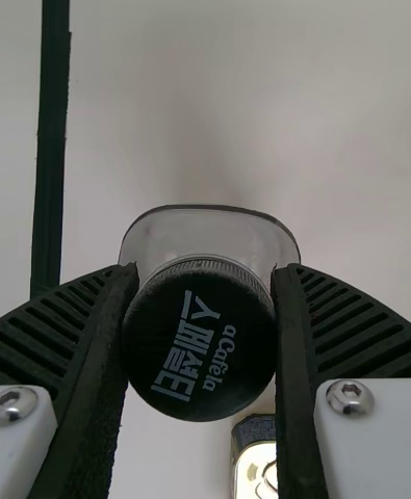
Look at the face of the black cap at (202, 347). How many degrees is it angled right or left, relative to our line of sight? 4 degrees left
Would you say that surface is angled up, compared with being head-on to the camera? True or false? false
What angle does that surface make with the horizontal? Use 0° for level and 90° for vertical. 7 degrees
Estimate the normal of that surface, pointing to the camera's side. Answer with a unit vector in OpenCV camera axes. (-0.05, 0.15, -0.99)
